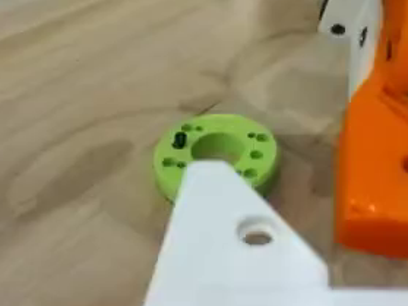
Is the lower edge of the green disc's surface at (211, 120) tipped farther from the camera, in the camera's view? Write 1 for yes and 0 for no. 0
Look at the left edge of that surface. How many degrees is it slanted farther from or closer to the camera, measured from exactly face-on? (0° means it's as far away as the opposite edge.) farther by 5 degrees
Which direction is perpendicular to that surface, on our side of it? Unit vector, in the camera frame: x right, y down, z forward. [-0.07, -0.74, -0.67]
